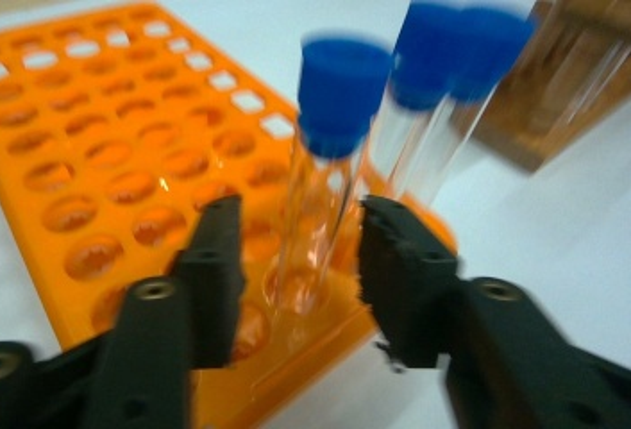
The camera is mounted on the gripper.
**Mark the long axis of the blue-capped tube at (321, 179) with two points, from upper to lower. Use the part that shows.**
(354, 37) and (291, 311)

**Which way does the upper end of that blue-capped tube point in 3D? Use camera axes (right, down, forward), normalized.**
x=0.15, y=-0.64, z=-0.75

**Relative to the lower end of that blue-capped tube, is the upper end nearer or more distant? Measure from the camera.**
nearer

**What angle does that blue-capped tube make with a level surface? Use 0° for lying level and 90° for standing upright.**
89°

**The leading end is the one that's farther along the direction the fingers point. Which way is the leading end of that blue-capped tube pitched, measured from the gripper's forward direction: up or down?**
down

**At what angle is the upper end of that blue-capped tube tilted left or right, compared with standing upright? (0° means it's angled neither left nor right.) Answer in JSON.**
{"direction": "right", "degrees": 1}

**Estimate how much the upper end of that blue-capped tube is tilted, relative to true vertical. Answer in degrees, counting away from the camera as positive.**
-1

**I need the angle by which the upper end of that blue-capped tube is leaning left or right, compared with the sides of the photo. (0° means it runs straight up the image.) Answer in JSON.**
{"direction": "right", "degrees": 13}

